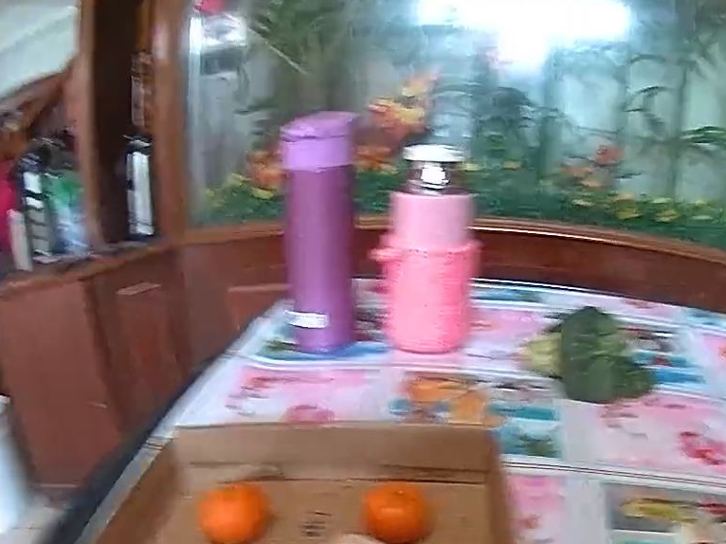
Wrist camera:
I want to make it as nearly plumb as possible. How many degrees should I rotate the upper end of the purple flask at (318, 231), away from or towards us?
0 deg

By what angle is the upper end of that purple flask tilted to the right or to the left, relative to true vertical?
0 deg

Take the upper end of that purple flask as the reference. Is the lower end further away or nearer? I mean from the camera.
further away

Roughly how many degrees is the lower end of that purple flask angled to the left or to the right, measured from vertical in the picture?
right by 1 deg

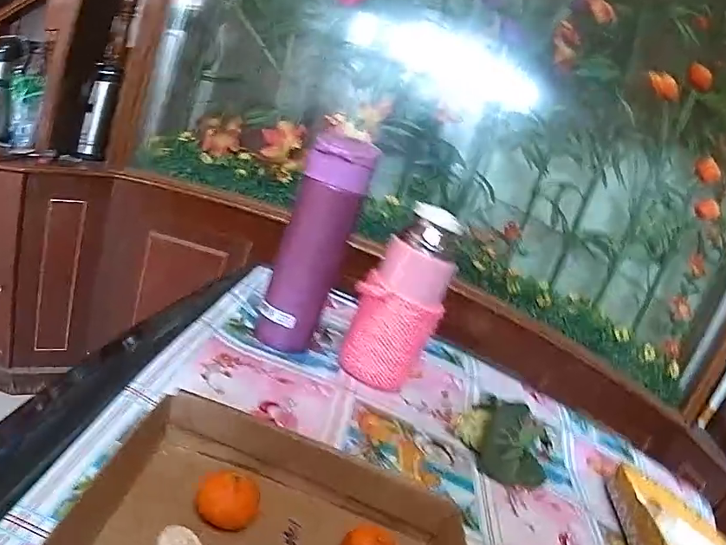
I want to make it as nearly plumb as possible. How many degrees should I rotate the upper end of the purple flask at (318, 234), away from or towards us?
0 deg

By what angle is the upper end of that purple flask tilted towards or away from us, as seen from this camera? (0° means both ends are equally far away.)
towards by 10 deg

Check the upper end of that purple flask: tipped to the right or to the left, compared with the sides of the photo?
right

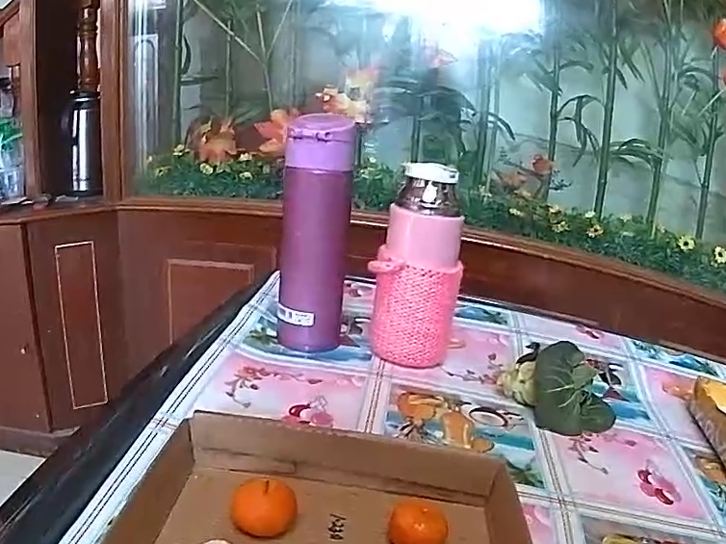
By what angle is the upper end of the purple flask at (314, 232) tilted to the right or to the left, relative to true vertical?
left by 1 deg

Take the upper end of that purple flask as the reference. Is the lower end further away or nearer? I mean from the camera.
further away

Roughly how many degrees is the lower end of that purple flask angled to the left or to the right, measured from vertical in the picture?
left by 3 deg

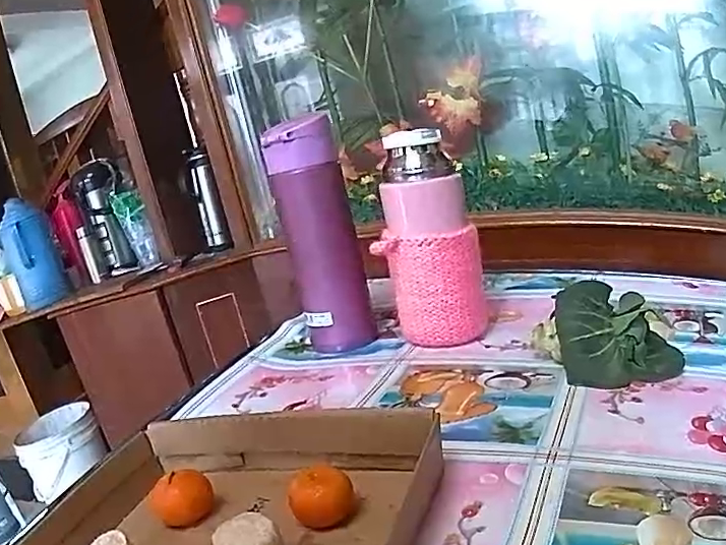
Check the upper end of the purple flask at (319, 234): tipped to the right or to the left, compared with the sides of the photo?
left

